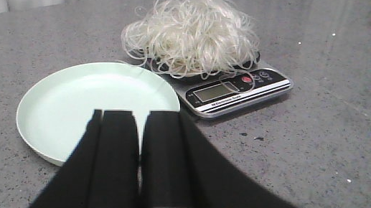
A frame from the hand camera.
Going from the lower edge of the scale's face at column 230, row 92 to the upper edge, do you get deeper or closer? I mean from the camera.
Deeper
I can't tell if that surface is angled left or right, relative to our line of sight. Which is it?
Right
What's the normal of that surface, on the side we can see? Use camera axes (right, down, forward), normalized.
[0.09, -0.78, -0.62]
